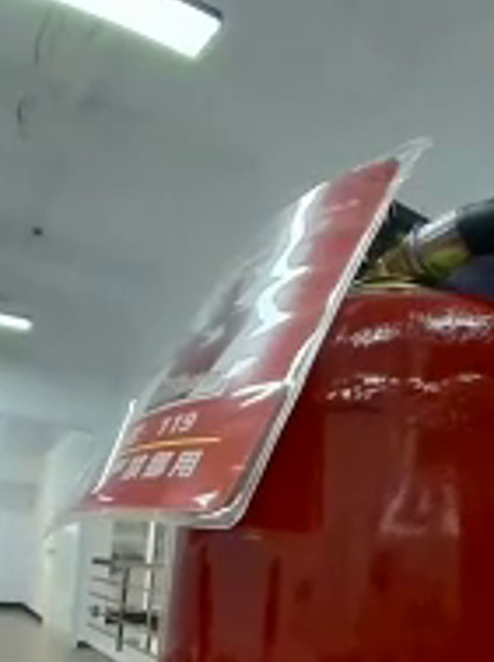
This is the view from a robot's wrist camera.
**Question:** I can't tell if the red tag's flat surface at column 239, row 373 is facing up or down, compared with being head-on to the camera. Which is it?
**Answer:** Up.

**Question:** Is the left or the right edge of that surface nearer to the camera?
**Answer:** Right.

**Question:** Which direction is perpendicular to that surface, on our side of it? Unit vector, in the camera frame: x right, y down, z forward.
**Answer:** [-0.57, -0.70, -0.42]

